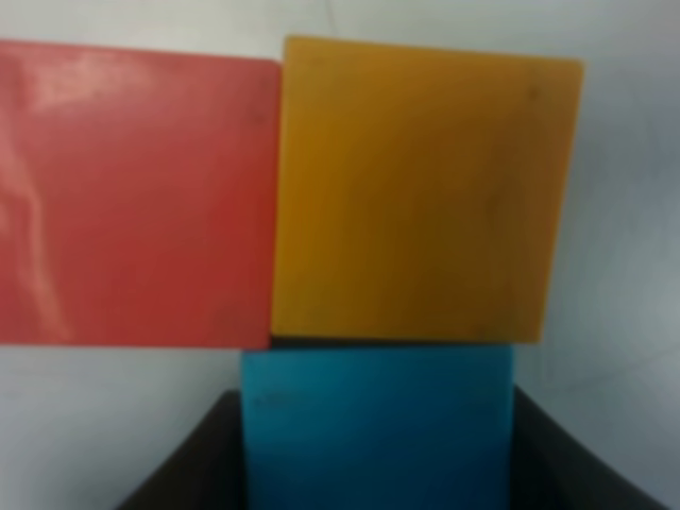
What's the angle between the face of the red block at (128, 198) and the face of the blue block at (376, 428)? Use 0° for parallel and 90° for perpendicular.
3 degrees
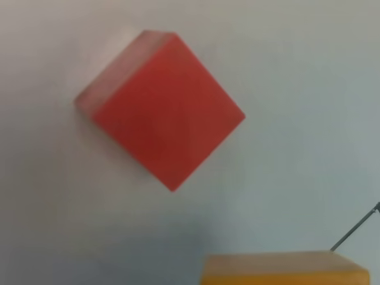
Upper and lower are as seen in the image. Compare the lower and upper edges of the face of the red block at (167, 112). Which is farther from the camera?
lower
